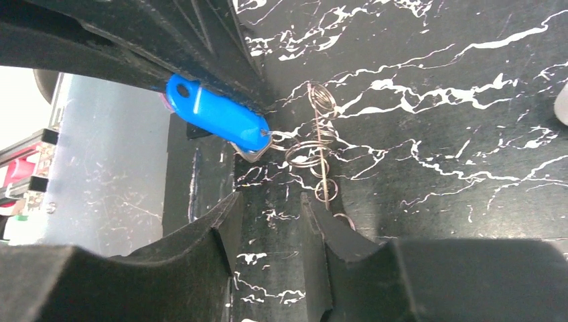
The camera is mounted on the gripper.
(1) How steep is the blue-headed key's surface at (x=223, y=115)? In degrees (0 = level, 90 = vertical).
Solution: 74°
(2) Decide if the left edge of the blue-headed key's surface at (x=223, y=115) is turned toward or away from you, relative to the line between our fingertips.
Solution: toward
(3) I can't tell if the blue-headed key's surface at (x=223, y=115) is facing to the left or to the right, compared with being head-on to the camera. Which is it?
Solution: right
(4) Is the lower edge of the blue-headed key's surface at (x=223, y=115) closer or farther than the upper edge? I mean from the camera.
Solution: closer
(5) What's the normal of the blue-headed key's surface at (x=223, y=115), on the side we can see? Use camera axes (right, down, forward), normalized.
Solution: (0.70, -0.28, -0.66)
